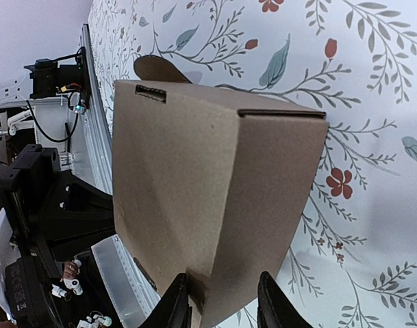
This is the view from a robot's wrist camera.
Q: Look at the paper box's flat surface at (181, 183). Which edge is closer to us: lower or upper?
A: Upper
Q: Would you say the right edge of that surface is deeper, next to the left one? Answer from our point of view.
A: No
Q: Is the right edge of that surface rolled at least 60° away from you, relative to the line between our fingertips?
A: No
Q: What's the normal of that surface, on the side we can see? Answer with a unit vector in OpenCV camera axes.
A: (-0.75, 0.14, -0.64)
